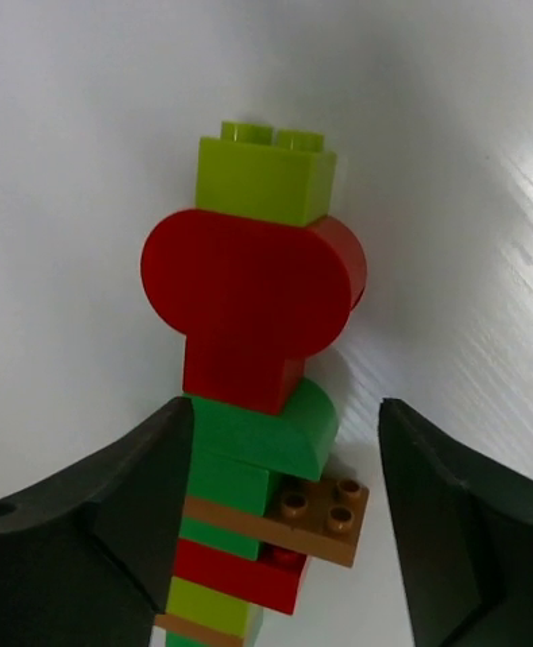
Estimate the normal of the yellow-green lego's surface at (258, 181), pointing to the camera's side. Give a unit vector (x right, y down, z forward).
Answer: (-0.29, 0.29, -0.91)
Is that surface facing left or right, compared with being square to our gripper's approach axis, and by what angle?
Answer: Left by 17°.
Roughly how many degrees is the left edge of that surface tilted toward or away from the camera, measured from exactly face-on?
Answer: Away from the camera by 18°.
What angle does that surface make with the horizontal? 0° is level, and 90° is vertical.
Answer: 1°.
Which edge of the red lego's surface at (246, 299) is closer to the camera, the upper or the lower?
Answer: The upper edge.
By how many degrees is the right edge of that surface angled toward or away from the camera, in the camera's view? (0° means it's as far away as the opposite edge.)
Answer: Toward the camera by 21°.
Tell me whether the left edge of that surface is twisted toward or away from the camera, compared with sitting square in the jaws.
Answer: Away from the camera.
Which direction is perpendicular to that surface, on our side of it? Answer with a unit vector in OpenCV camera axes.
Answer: (-0.31, 0.31, -0.90)
